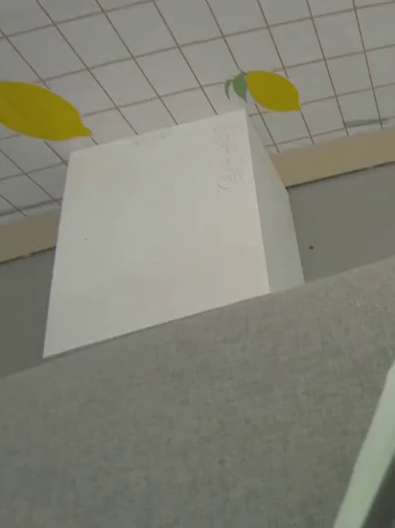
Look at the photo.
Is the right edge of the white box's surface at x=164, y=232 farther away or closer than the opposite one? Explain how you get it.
Normal (right, down, forward): x=-0.45, y=-0.56, z=-0.69
Result: closer
